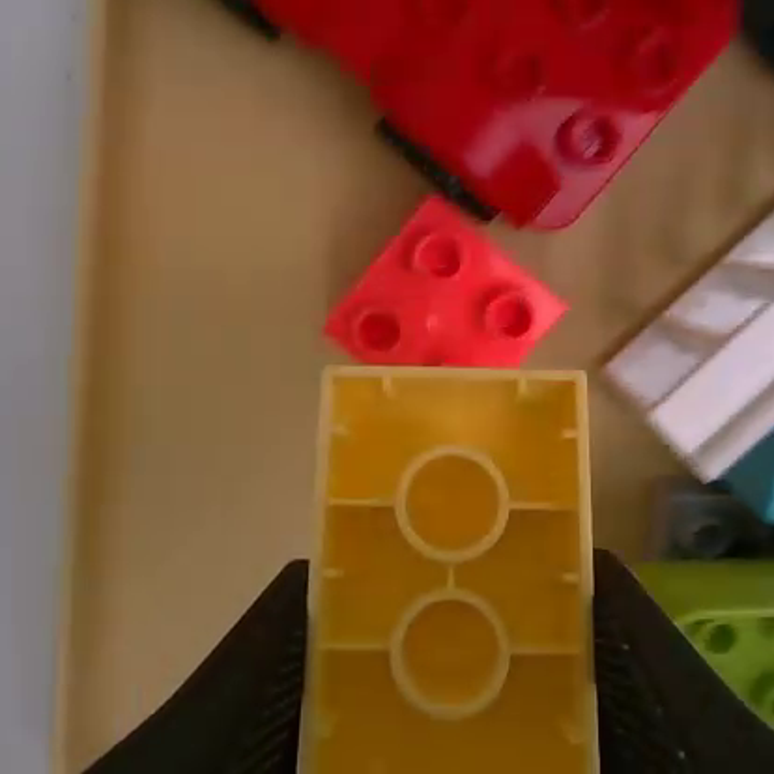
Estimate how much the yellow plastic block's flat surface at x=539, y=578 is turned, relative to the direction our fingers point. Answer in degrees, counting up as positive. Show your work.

Normal (right, down, forward): x=-0.10, y=-0.18, z=-0.98
Fingers: x=0.07, y=-0.51, z=0.86
Result: 41

